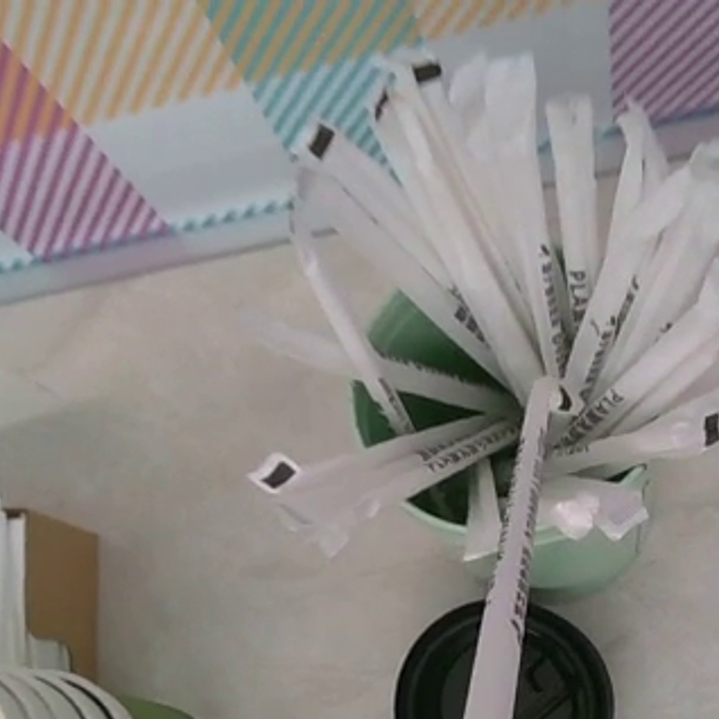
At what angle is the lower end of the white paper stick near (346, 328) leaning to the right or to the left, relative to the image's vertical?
29 degrees to the right
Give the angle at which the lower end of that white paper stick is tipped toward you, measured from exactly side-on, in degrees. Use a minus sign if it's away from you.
-42
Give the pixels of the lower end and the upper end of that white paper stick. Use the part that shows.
(405, 434) and (283, 215)
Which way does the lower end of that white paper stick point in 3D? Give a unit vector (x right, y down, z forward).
[0.36, 0.64, 0.68]
